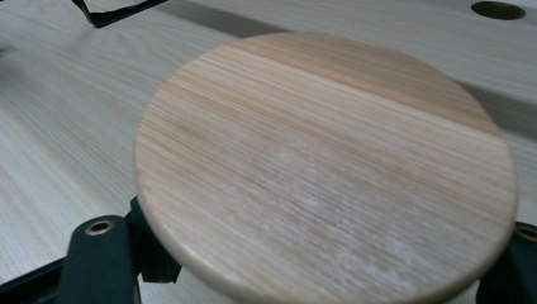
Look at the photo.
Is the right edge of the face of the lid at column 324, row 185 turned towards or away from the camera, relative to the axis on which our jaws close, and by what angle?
1 deg towards
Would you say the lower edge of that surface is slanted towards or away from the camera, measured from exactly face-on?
Towards
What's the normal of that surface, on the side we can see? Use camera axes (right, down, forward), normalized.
(0.00, -0.61, -0.79)
